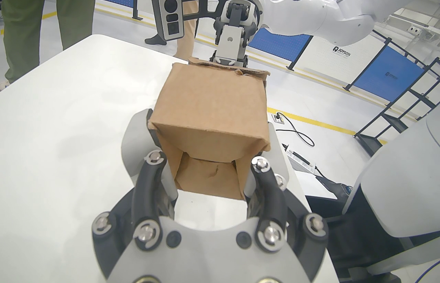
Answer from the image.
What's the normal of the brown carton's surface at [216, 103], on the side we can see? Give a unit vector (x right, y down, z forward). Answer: (0.08, -0.46, -0.88)
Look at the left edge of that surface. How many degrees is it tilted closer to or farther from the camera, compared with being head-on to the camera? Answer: 4 deg closer
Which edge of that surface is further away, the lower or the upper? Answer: upper
